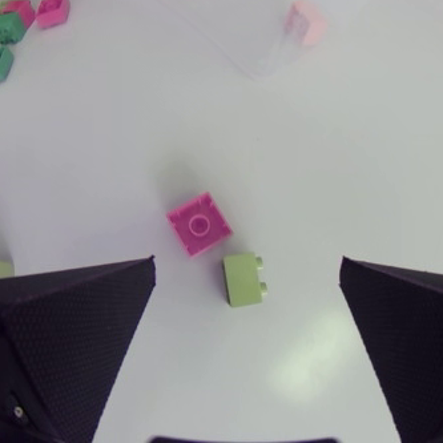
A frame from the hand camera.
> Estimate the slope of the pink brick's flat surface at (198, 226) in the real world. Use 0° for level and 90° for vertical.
7°.
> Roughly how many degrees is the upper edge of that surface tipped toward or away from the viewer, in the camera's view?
Away by 13°.
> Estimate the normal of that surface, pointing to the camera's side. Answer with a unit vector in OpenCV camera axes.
x=-0.04, y=-0.24, z=-0.97
